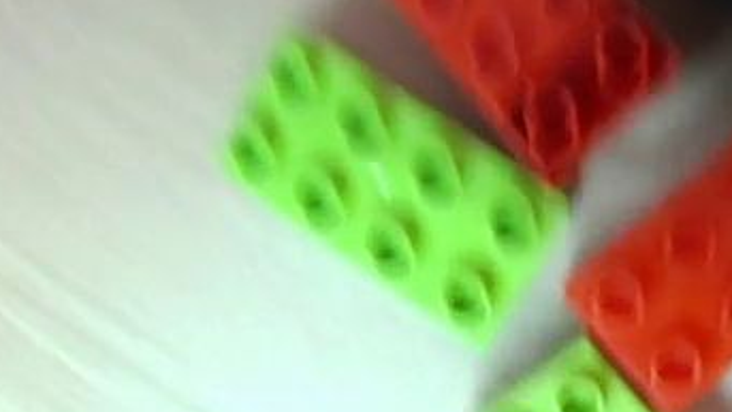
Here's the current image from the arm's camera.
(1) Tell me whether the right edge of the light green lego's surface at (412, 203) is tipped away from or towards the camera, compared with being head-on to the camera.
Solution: towards
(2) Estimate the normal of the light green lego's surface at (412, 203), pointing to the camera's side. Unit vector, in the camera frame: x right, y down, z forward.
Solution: [-0.32, 0.13, -0.94]
